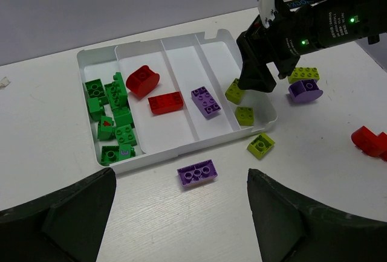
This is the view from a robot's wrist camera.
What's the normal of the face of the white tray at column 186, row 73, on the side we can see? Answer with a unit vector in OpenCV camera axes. x=0.09, y=-0.49, z=-0.87
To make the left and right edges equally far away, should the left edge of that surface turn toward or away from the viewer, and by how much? turn it away from the viewer by 5 degrees
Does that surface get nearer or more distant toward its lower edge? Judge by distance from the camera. nearer
